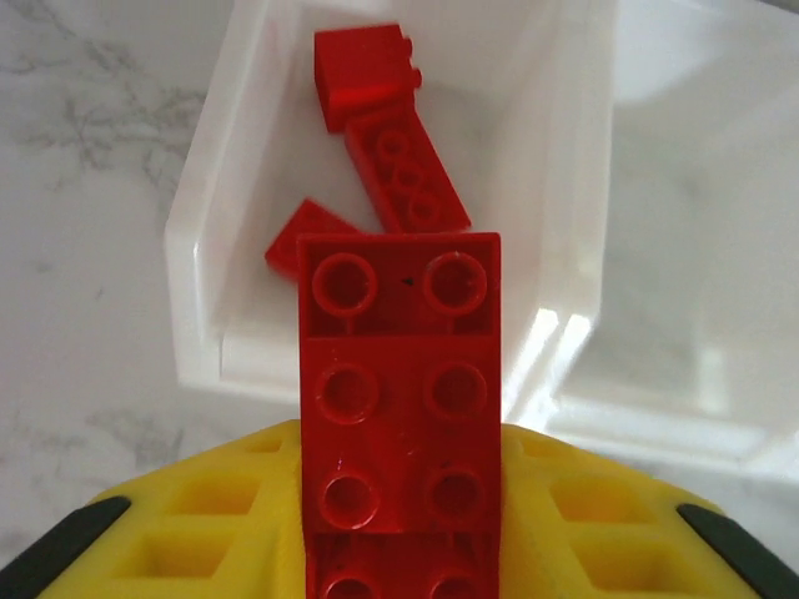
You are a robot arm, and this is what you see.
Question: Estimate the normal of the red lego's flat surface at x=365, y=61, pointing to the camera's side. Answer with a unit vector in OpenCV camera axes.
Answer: x=0.17, y=-0.18, z=-0.97

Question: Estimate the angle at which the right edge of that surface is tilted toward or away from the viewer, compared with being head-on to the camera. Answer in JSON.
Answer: {"direction": "away", "degrees": 8}

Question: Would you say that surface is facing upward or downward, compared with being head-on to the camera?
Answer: up

